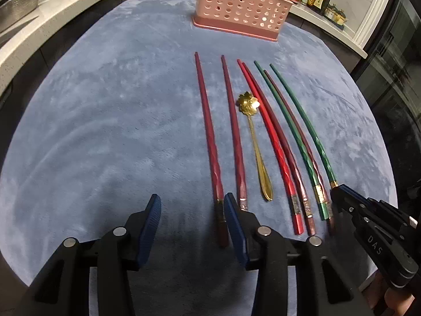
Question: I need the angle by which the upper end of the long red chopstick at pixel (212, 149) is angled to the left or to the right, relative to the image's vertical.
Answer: 8° left

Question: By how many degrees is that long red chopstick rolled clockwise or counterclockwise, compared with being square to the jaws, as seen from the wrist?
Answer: 6° CCW

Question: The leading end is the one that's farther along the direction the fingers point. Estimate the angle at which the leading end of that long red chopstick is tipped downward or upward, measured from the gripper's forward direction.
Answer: 49° up

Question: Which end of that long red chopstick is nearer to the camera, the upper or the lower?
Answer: Lower

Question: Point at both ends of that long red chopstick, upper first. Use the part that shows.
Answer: (196, 51) and (223, 247)

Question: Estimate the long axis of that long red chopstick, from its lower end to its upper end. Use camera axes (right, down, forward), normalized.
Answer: (-0.12, -0.91, 0.39)

